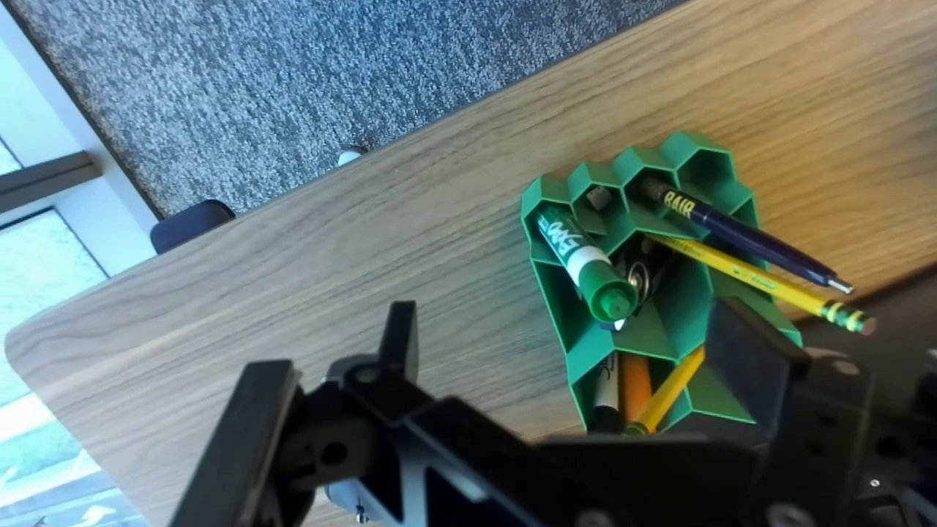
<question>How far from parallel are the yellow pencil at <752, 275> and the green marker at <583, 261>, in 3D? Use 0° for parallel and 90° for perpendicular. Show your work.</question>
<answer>Ends: left <650, 230>; right <874, 329>
Axis, right to left (right, down, forward): x=-0.37, y=-0.35, z=0.86
Other ends: upper <544, 205>; lower <624, 318>
Other axis, lower to upper: x=-0.13, y=-0.45, z=0.88
Result: 15°</answer>
